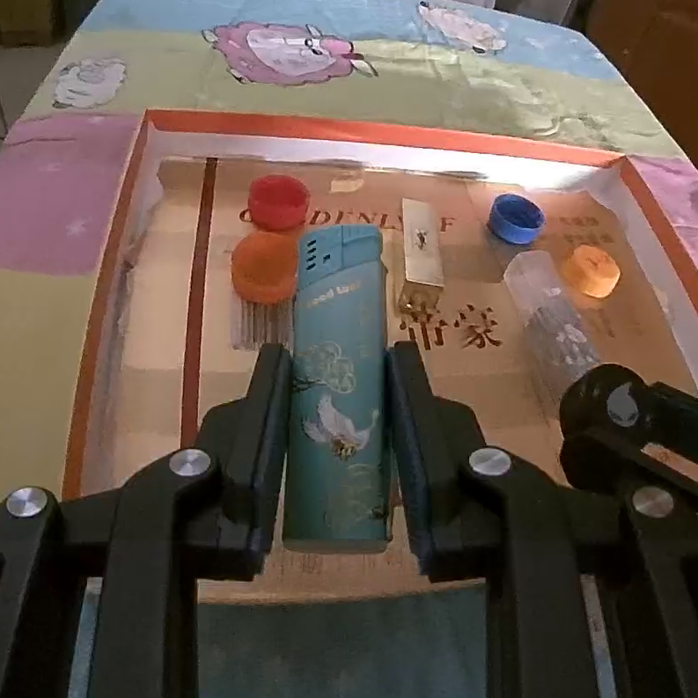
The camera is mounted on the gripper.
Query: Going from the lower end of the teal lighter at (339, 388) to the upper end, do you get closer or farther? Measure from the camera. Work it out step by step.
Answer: Ends: upper (345, 222); lower (333, 552)
Axis, lower to upper (right, down, forward): x=0.03, y=-0.94, z=0.35
Result: Farther
